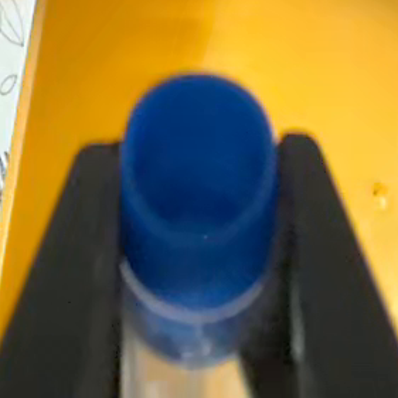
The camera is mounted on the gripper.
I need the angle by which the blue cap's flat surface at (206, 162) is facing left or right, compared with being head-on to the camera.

6 deg left

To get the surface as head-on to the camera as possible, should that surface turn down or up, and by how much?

Turn it 2 deg down

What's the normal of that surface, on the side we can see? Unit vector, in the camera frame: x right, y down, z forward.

[-0.12, -0.02, -0.99]

